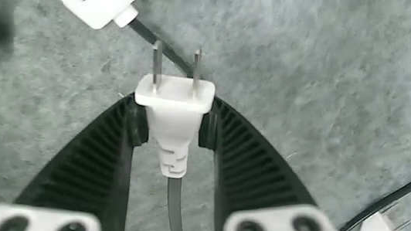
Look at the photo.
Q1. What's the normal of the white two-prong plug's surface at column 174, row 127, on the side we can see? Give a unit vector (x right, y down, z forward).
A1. [-0.12, 0.69, -0.71]

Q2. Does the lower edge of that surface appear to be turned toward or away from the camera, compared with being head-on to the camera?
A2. Away

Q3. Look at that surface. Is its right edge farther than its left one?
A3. No

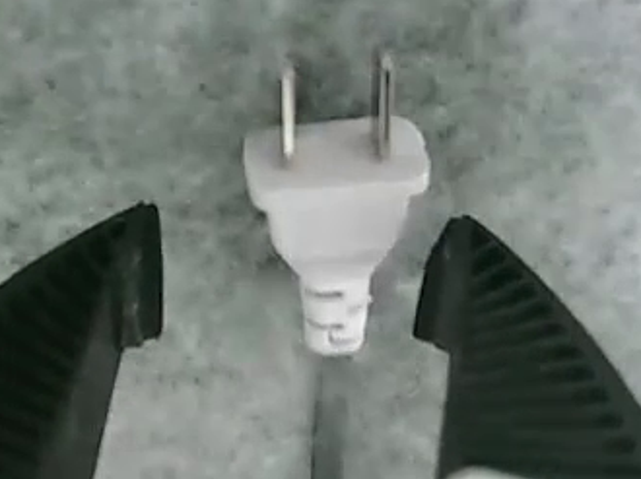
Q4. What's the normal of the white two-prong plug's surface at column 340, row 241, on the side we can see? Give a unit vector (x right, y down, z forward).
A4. [0.20, 0.68, -0.71]

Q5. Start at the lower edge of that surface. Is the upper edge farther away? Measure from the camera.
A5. No

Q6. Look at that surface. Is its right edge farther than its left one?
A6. Yes

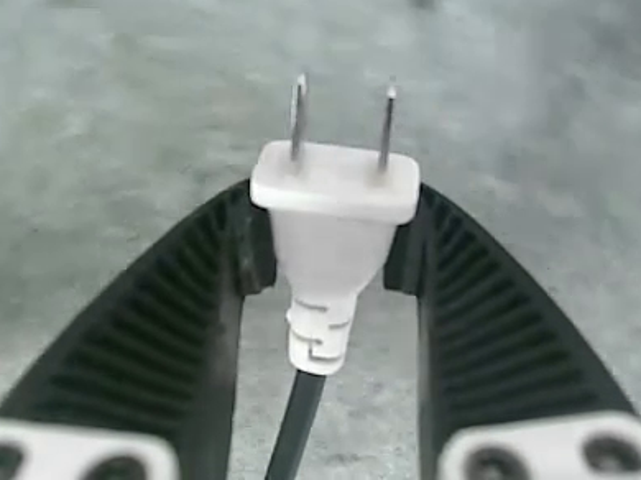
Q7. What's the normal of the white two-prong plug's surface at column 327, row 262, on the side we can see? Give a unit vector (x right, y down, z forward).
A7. [-0.10, 0.70, -0.71]

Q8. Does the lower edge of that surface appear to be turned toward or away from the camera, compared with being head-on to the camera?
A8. Away

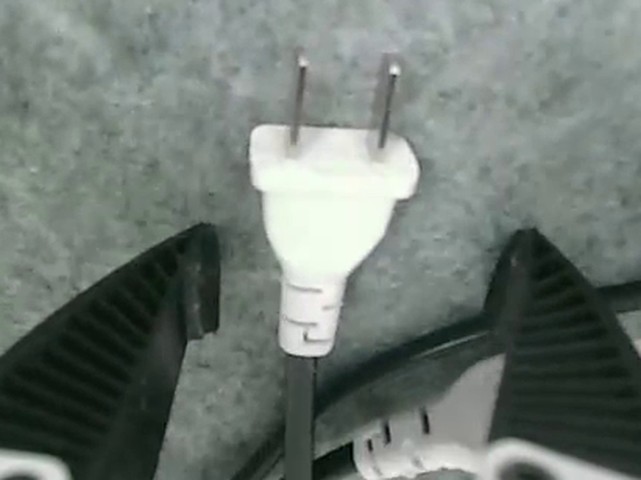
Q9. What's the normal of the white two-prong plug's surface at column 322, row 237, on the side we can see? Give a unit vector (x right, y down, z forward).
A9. [0.04, 0.51, -0.86]

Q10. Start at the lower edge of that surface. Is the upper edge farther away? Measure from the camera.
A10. No

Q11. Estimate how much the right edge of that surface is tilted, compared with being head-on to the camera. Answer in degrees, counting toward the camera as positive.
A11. -3

